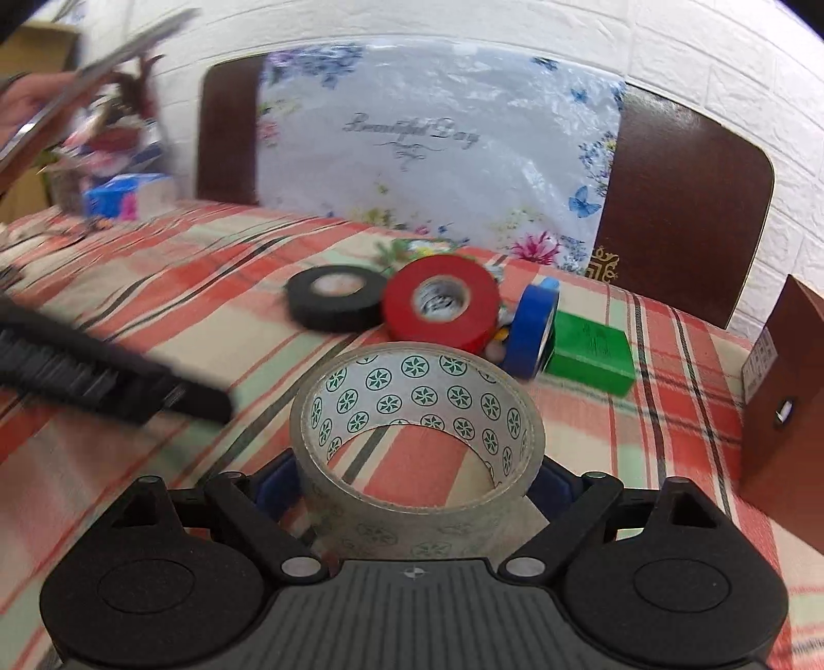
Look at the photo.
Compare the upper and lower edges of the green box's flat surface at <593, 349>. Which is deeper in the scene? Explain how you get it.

Normal (right, down, forward): x=0.09, y=-0.82, z=-0.57
Result: the upper edge

